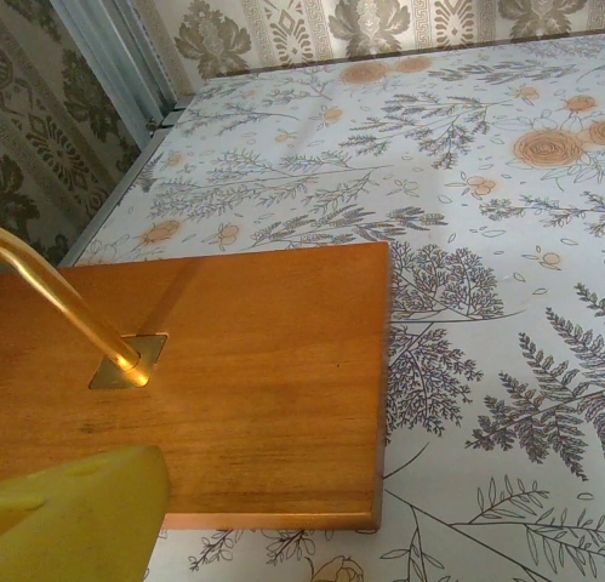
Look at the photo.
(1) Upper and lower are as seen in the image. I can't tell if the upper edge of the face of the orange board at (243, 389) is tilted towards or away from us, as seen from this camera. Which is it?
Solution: away
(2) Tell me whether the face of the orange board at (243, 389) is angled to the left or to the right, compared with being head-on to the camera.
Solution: left
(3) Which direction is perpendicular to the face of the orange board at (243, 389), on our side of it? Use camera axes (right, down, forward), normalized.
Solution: [-0.28, -0.65, -0.71]
